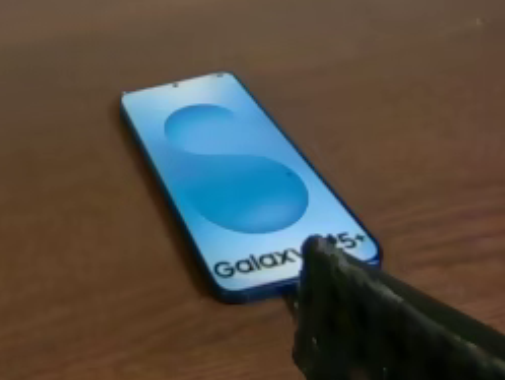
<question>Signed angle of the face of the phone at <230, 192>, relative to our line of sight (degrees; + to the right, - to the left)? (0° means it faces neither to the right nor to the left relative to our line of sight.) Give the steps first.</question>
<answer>Normal (right, down, forward): [0.04, -0.73, -0.69]
Result: 2</answer>
